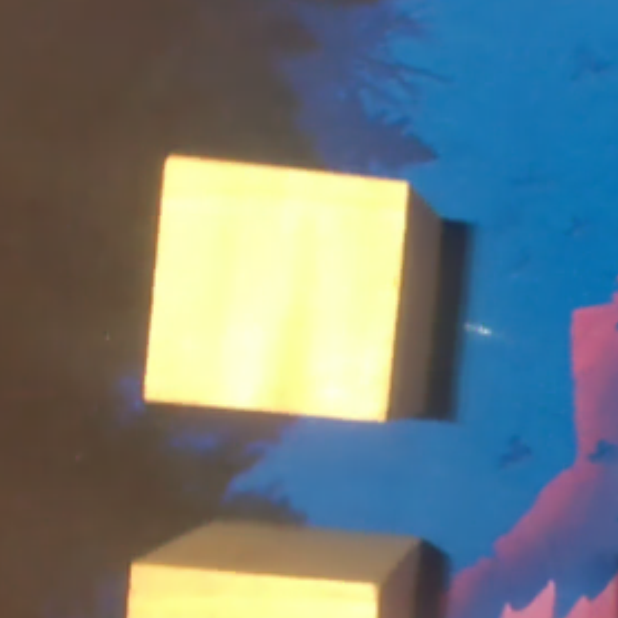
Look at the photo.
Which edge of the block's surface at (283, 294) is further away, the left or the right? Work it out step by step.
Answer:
Normal (right, down, forward): x=-0.25, y=-0.06, z=-0.97
Result: left
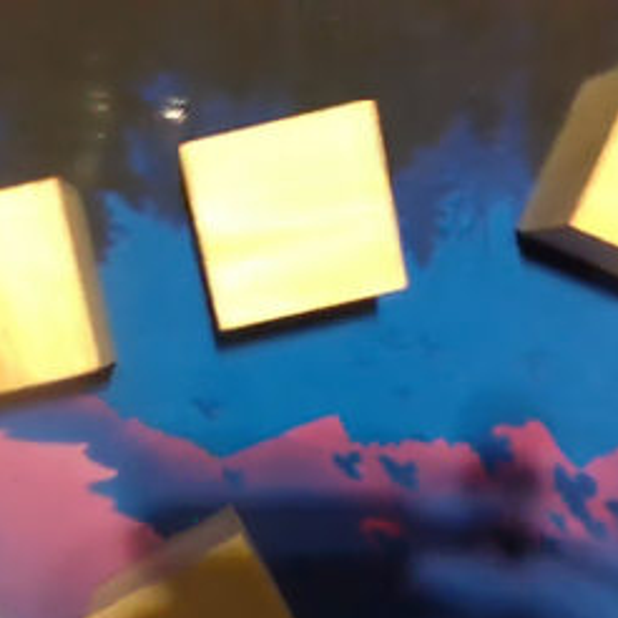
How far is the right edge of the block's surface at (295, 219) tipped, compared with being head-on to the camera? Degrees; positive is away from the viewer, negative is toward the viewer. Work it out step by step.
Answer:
Normal (right, down, forward): x=0.12, y=0.02, z=-0.99
Result: 6
